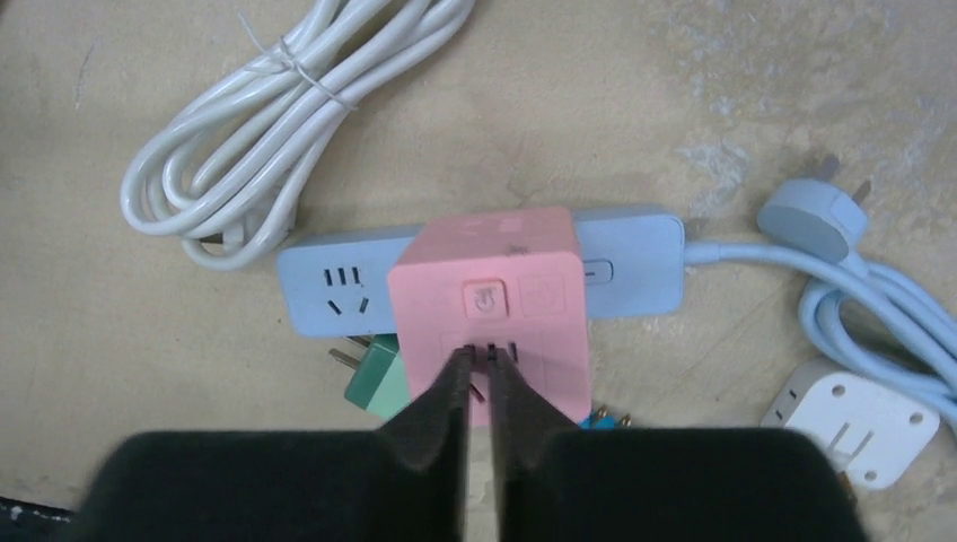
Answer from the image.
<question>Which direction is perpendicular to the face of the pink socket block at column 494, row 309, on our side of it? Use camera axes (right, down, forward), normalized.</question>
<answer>[-0.11, 0.33, -0.94]</answer>
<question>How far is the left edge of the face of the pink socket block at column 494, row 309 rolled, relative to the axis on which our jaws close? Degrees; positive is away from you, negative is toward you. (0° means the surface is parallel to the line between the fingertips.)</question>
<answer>6</answer>
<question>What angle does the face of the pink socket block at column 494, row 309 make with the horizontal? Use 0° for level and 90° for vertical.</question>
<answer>2°.</answer>
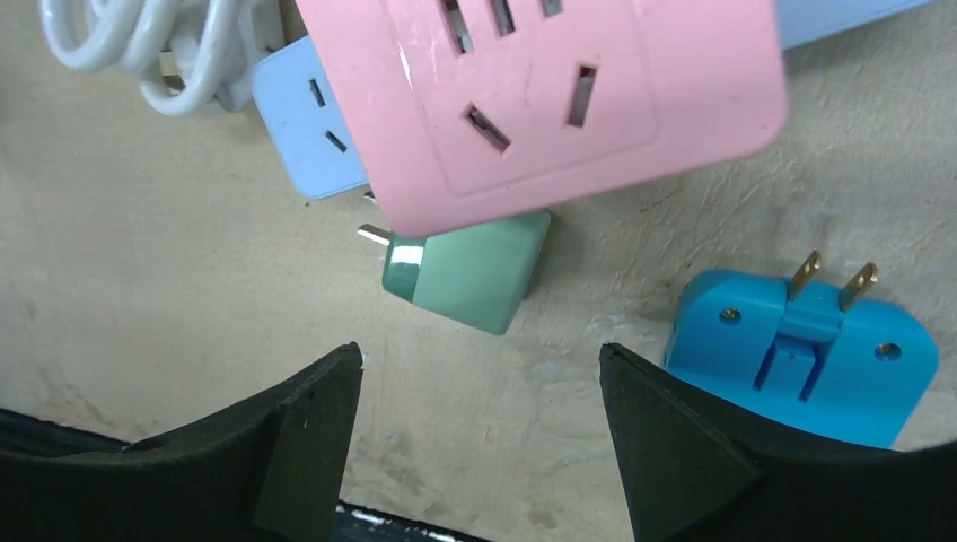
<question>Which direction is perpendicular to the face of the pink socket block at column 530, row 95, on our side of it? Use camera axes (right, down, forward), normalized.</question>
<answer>[-0.37, 0.38, -0.85]</answer>
